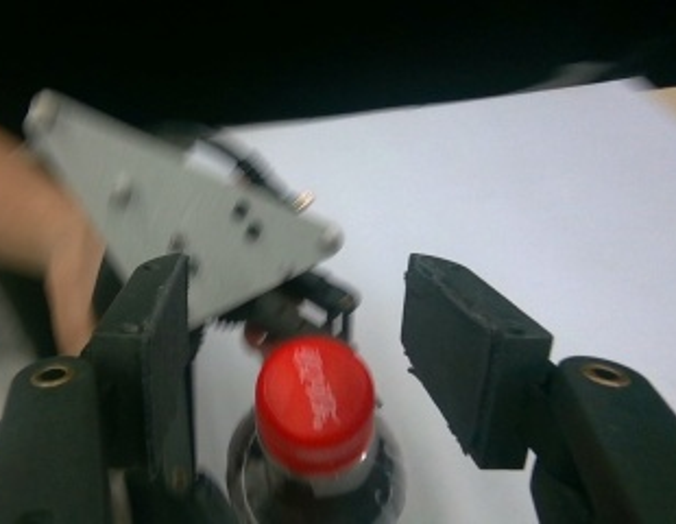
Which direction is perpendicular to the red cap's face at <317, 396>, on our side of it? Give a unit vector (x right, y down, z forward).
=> x=0.09, y=-0.58, z=-0.81
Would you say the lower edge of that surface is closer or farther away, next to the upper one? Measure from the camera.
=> Closer.
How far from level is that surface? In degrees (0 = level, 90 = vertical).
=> 4°.
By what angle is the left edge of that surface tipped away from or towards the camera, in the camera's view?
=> Towards by 3°.
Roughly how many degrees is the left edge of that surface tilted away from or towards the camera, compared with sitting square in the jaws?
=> Away by 4°.
